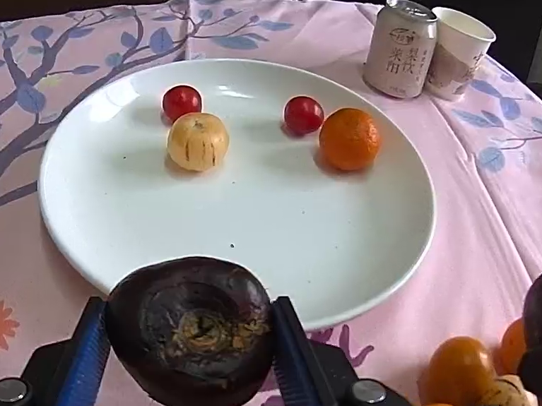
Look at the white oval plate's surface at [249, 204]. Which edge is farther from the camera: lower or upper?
The upper edge.
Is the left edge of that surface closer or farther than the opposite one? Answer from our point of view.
Closer.
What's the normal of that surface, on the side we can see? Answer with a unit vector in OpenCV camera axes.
(0.15, -0.69, -0.71)
